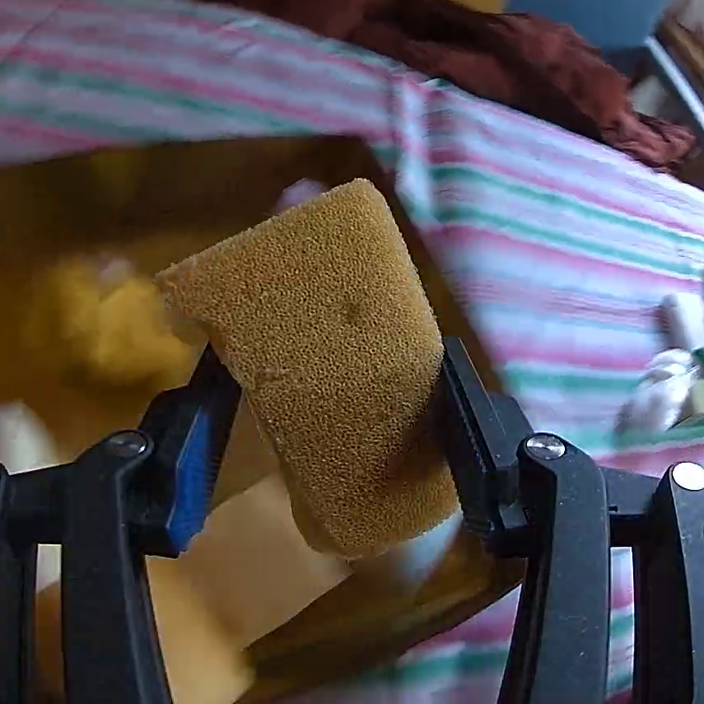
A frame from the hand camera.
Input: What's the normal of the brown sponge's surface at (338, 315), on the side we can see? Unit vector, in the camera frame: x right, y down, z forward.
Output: x=0.35, y=-0.04, z=-0.94
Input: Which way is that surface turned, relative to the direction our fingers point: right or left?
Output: right
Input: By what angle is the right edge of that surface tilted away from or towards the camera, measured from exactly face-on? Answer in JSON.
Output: {"direction": "away", "degrees": 19}
